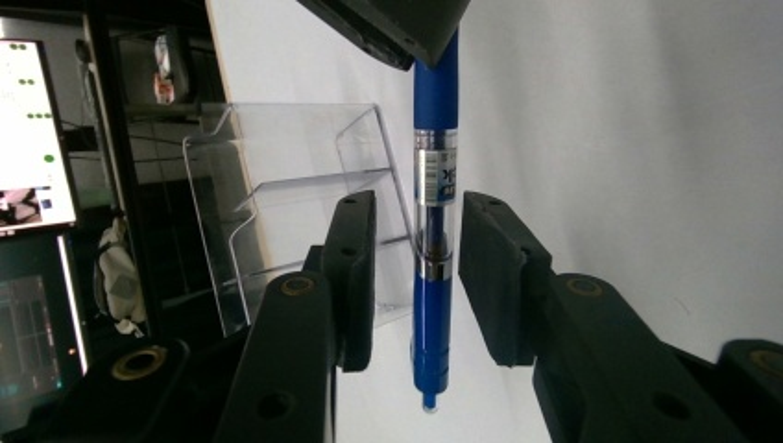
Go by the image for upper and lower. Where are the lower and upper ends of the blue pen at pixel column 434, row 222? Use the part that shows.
column 430, row 411 and column 438, row 34
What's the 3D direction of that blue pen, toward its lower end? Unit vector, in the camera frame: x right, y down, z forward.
x=0.01, y=0.95, z=0.31
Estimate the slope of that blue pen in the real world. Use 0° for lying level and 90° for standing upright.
2°.
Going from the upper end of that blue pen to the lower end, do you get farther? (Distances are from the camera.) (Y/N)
Y
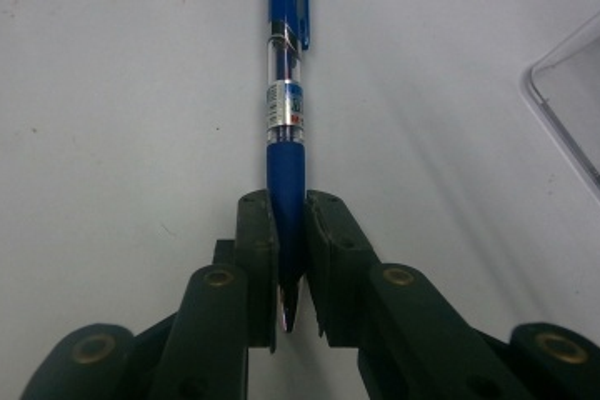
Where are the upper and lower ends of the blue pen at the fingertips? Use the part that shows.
column 282, row 0 and column 291, row 330
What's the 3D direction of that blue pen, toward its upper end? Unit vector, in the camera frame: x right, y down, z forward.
x=-0.03, y=-0.99, z=0.15
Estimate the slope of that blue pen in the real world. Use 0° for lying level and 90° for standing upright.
4°.
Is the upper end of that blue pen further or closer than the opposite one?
Further.
